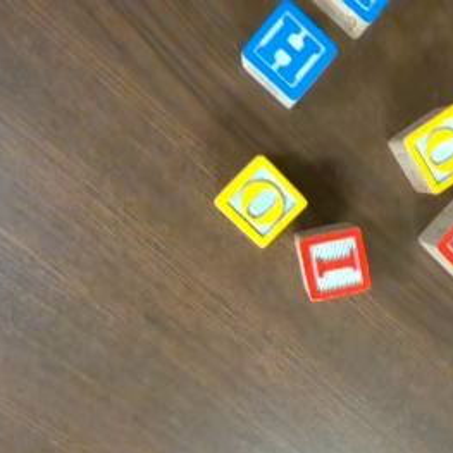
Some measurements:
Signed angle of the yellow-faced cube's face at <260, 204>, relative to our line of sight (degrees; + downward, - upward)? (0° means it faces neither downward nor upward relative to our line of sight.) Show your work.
Normal (right, down, forward): [-0.03, 0.11, -0.99]
Result: 4
